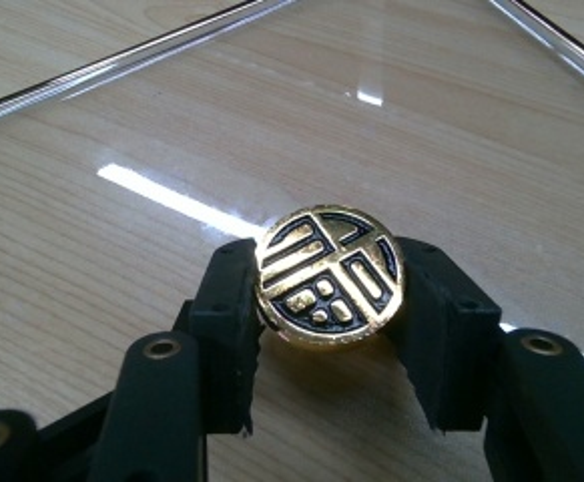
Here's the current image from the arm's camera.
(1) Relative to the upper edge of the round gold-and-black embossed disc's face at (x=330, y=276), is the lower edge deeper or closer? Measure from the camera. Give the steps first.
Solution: Normal (right, down, forward): [-0.09, -0.47, -0.88]
Result: Closer
